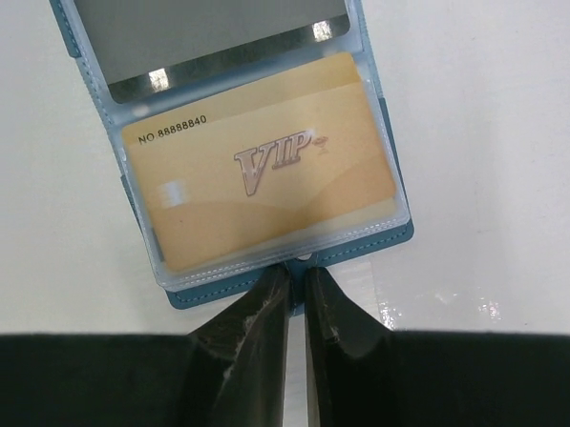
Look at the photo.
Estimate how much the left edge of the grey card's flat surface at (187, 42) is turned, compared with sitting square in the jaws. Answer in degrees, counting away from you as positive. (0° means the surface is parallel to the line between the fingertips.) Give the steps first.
Normal (right, down, forward): x=0.02, y=0.14, z=-0.99
Line between the fingertips: x=1.00, y=0.00, z=-0.05
Result: -4
